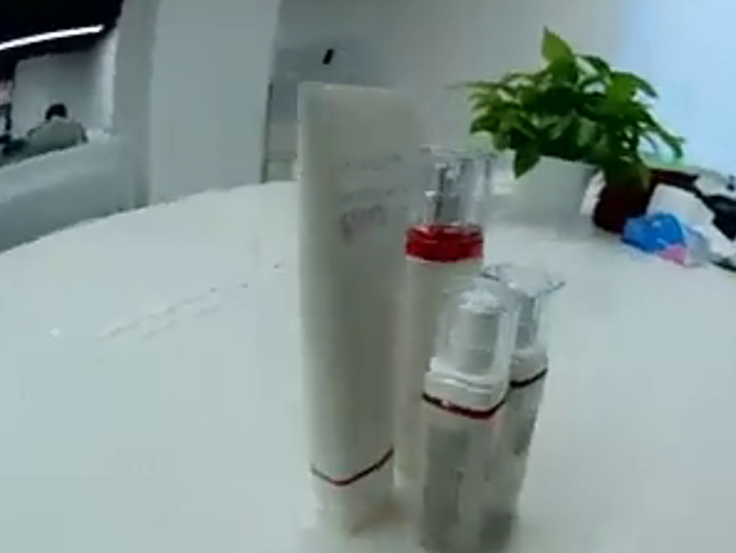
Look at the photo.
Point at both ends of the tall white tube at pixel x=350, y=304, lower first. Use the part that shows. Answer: x=353, y=527 and x=367, y=85
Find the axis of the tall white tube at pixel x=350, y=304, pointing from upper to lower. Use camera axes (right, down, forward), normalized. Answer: (-0.04, 0.96, 0.28)
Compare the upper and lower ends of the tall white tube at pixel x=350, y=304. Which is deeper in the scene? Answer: lower
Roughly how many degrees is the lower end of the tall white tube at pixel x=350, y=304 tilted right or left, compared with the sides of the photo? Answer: 2° left
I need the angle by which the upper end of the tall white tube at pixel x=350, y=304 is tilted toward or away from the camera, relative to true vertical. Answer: 2° away
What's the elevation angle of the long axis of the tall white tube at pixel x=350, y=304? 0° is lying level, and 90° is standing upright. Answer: 88°
